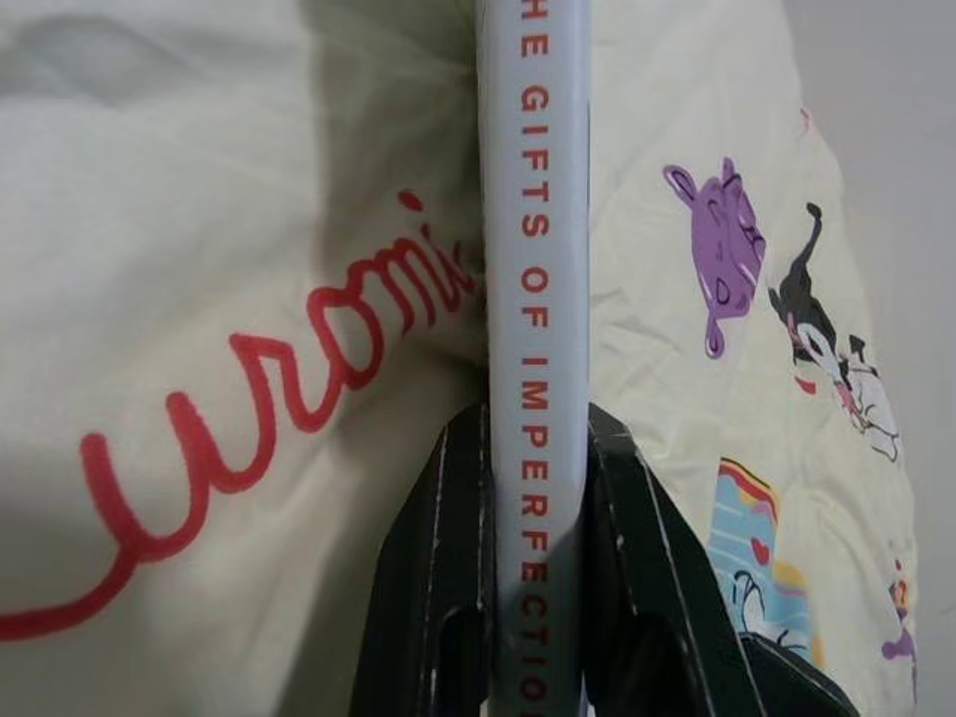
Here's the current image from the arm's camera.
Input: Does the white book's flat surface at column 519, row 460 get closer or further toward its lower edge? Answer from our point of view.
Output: further
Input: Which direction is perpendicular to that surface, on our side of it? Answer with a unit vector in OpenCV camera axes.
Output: x=-0.12, y=0.12, z=-0.99
